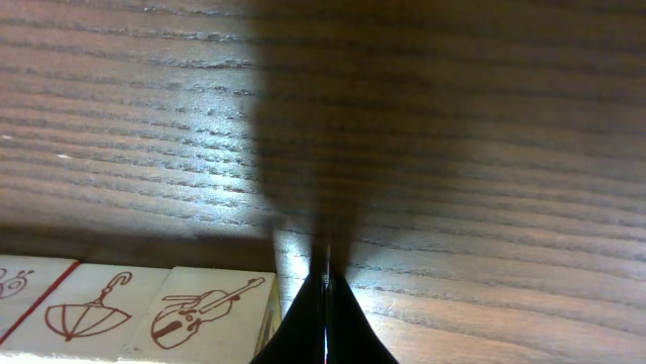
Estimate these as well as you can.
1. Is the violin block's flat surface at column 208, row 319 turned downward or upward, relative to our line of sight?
Up.
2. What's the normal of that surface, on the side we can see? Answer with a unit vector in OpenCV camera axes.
x=0.01, y=-0.88, z=-0.48
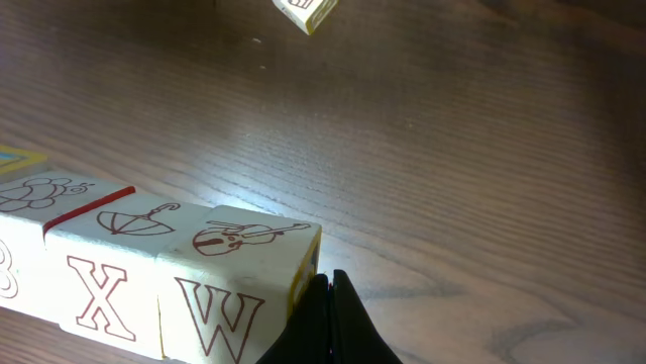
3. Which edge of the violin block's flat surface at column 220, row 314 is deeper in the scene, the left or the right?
Left.
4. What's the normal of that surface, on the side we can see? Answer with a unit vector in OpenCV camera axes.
x=-0.18, y=0.29, z=-0.94
